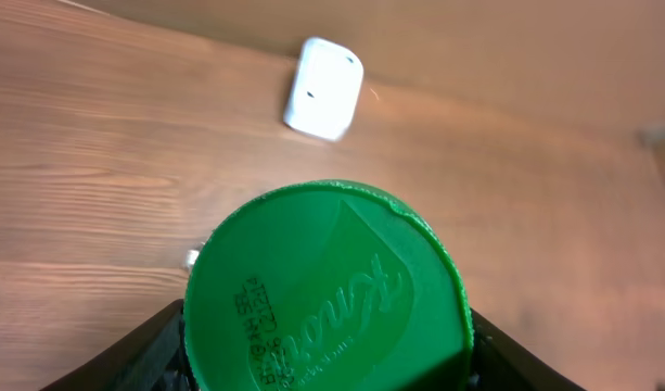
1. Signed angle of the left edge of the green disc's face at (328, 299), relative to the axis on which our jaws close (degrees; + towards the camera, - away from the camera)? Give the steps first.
Normal (right, down, forward): (-0.07, -0.08, -0.99)
Line between the fingertips: (1.00, 0.01, 0.04)
Result: -6
